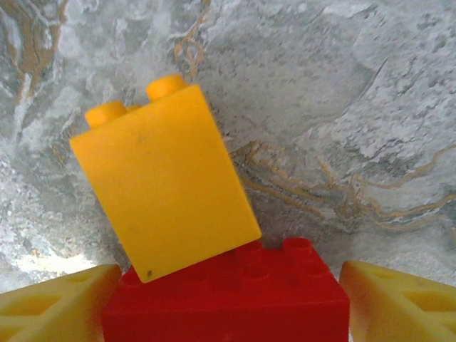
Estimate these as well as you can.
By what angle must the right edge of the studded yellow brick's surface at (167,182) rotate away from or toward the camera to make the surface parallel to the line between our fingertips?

turn it 1 degree toward the camera

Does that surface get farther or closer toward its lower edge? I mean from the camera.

farther

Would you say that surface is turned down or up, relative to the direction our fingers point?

up

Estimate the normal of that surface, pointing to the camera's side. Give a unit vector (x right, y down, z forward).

(0.01, 0.17, -0.99)

